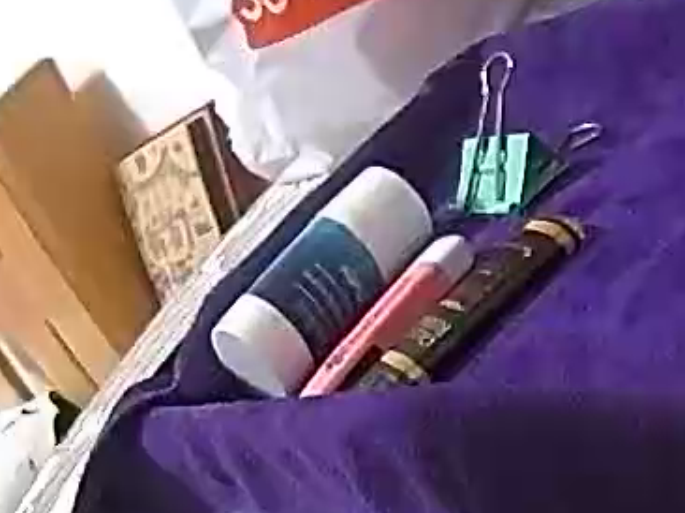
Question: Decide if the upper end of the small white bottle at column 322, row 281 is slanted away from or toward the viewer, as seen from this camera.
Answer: Away

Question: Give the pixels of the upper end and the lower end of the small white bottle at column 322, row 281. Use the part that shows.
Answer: column 413, row 186 and column 238, row 381

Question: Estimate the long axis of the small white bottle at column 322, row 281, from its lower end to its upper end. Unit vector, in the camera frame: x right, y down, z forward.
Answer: (0.65, -0.65, 0.39)

